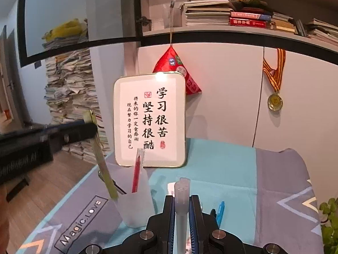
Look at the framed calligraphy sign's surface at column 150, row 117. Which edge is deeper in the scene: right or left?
the left edge
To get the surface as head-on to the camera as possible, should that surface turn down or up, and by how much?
turn it 3° down
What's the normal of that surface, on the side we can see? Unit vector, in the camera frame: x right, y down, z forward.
x=-0.15, y=0.00, z=-0.99
